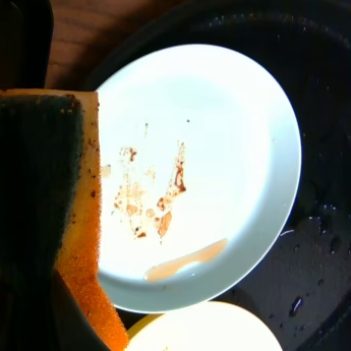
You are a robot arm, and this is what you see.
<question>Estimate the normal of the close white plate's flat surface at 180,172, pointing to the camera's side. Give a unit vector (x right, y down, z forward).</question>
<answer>[0.55, 0.26, -0.80]</answer>
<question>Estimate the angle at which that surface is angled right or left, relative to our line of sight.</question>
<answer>right by 35°</answer>
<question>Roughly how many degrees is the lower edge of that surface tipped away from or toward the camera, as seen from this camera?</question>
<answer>away by 18°</answer>
